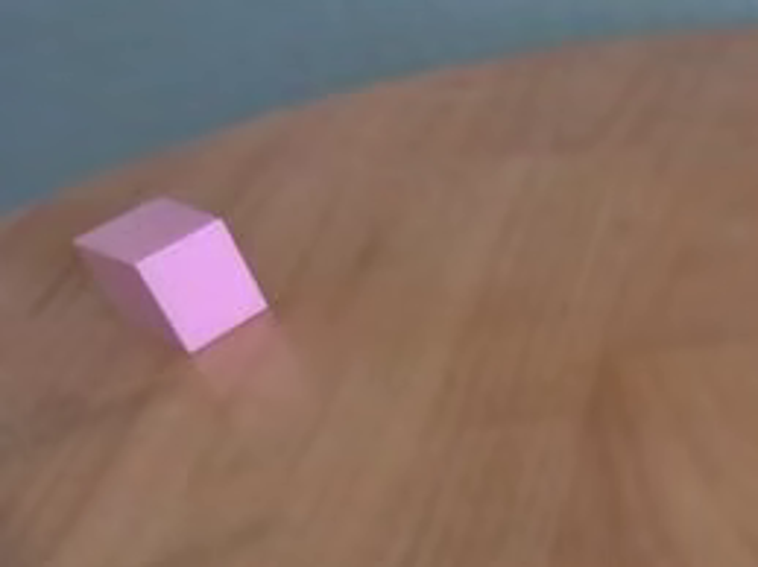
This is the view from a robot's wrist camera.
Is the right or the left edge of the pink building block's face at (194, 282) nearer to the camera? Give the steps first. Normal (right, down, forward): [0.61, 0.19, -0.77]
Result: the left edge
